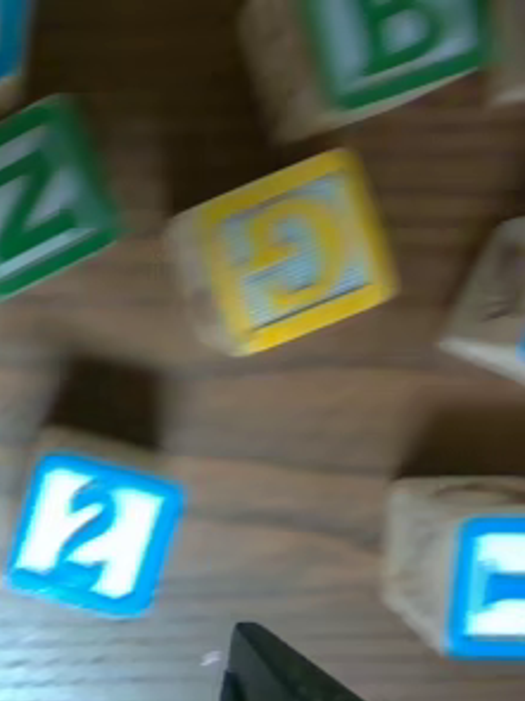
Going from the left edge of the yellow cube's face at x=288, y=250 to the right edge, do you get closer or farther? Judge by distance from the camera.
Farther.

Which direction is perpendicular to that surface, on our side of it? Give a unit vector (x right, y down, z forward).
(0.29, 0.09, -0.95)

